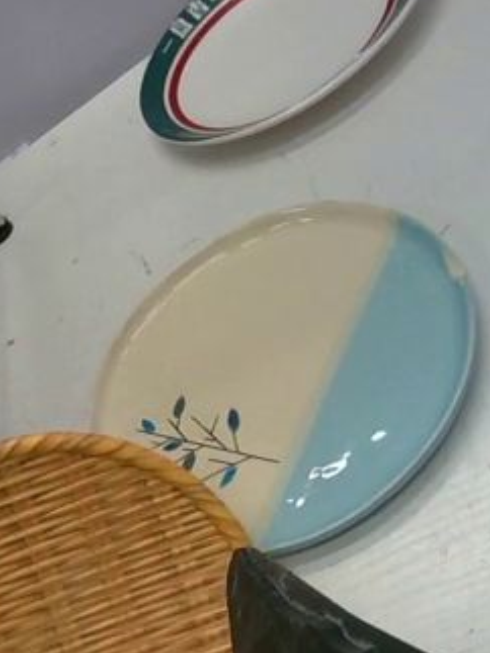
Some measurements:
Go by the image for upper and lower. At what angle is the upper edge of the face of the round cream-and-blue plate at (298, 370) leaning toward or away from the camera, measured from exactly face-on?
35° away

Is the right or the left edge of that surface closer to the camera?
right

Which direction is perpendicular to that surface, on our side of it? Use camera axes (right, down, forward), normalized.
(-0.45, -0.56, -0.69)

